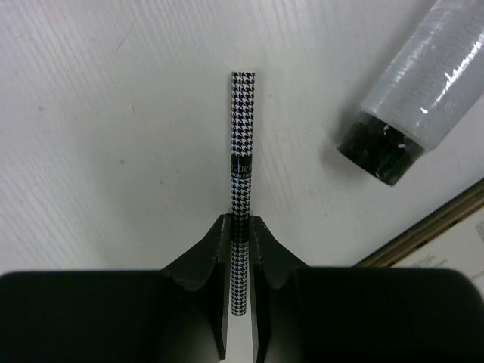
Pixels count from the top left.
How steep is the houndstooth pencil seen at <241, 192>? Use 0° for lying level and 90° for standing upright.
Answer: 3°.
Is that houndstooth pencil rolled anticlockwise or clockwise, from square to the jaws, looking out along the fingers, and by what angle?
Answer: 2° clockwise.
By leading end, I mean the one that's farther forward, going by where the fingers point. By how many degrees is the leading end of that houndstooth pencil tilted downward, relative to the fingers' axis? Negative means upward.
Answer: -63
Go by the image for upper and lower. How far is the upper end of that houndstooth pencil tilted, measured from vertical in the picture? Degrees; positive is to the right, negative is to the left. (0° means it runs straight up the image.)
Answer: 1
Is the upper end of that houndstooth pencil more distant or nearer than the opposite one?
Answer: Nearer.
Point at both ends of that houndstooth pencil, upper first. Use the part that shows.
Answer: <243, 72> and <238, 315>
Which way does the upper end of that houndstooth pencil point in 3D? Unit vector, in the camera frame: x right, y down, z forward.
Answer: (0.02, -0.93, -0.37)
